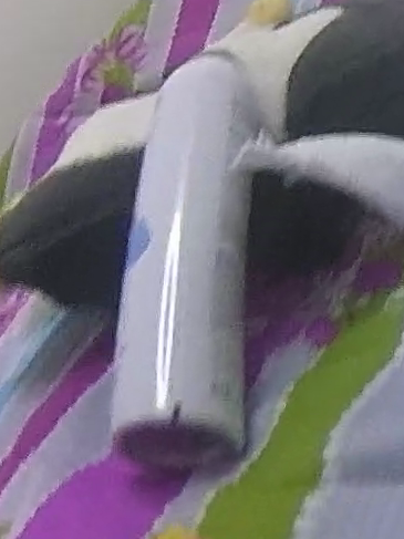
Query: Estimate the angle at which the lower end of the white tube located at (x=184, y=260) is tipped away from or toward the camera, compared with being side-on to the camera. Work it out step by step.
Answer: Ends: lower (x=177, y=468); upper (x=213, y=54)
Axis, upper to lower (right, down, forward): [-0.05, 0.82, -0.57]
Result: 37 degrees toward.
